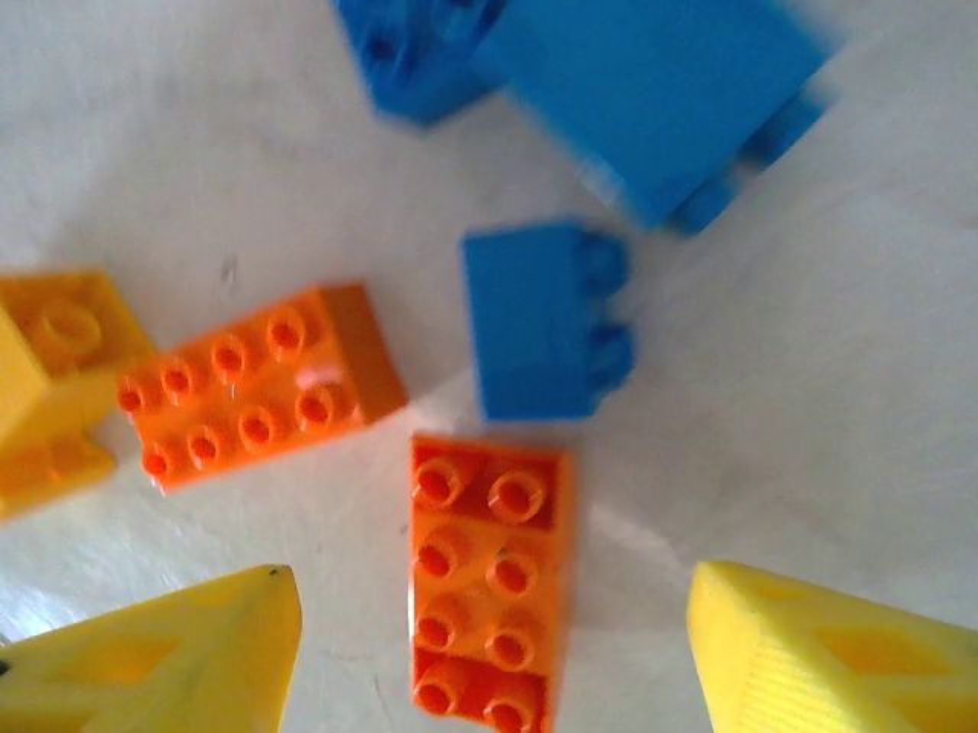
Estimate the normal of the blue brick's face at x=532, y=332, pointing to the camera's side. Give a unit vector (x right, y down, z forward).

[-0.28, 0.16, -0.95]

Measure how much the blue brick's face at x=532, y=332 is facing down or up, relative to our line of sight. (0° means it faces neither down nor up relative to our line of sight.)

Down by 6 degrees.

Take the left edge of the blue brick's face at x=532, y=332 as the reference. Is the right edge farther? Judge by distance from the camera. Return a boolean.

False

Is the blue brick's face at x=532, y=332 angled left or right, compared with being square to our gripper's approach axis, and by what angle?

Left by 17 degrees.

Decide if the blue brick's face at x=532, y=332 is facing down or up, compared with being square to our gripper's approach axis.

Up.

